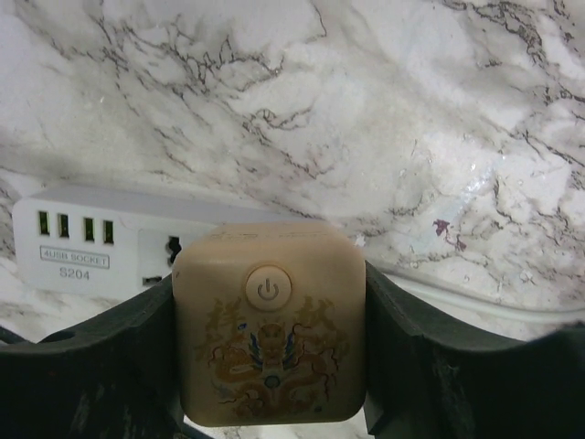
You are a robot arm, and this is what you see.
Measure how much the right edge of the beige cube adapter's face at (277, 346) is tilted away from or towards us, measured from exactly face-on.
Away from us by 2 degrees
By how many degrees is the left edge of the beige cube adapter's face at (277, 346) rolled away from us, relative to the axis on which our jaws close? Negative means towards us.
-5
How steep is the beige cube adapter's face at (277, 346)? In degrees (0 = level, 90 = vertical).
19 degrees
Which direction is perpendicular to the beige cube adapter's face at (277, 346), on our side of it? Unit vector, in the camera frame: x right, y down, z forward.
[0.07, -0.01, -1.00]
